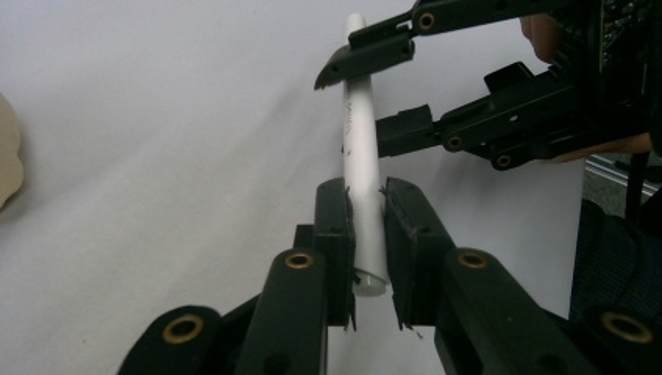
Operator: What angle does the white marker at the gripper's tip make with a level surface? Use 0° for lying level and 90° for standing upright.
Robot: 1 degree
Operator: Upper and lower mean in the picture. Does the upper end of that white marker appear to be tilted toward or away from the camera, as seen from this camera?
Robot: away
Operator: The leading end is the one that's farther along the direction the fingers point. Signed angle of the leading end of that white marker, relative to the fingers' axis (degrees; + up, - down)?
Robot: 39
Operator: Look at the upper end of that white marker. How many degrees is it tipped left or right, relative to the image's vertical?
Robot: left by 5 degrees
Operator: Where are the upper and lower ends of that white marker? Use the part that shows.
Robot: 355,77 and 375,296
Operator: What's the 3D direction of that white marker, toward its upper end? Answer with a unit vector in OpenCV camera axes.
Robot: [-0.02, -0.83, 0.55]
